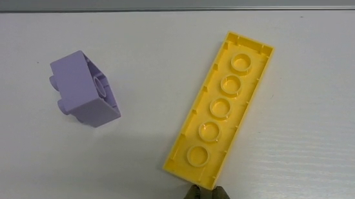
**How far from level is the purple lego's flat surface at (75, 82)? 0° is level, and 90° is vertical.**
1 degree

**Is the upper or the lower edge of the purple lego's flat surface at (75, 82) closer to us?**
Lower

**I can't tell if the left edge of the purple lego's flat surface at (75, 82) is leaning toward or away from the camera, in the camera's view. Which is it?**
Away

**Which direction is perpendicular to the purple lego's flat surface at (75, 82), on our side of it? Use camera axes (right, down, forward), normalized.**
[-0.14, -0.39, -0.91]

